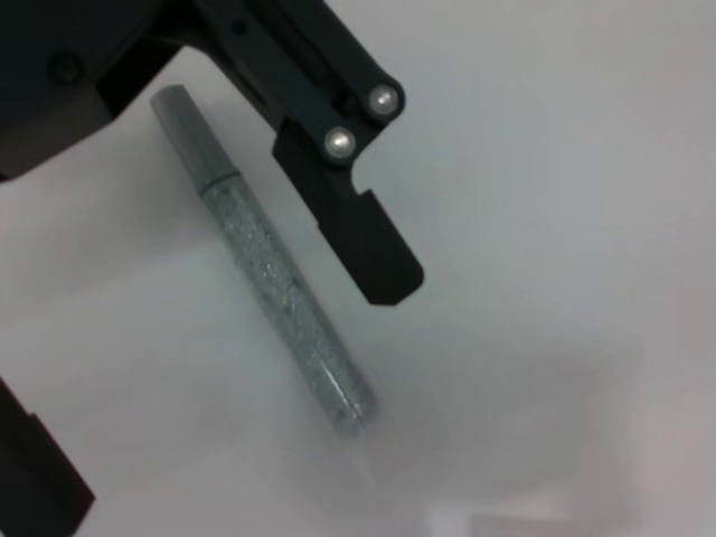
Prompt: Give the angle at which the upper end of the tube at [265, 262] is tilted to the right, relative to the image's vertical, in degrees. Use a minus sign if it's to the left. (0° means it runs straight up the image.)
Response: -30

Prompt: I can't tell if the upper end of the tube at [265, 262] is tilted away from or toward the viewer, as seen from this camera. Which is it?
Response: away

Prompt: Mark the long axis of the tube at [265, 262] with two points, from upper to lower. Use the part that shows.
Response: [163, 87] and [360, 427]

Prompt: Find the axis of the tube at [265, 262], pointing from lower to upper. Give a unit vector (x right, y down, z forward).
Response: [-0.51, -0.85, 0.13]

